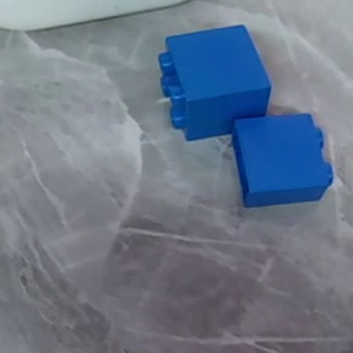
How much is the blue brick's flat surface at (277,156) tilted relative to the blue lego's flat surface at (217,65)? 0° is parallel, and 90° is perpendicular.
0 degrees.
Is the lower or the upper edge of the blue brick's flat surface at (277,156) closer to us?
The lower edge.
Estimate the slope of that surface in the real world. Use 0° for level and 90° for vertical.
1 degree.
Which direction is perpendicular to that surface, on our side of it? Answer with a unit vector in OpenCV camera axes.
(0.03, -0.40, -0.91)
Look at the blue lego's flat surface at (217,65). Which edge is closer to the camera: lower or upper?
The lower edge.
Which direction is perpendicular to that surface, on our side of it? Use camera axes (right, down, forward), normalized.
(0.03, -0.41, -0.91)
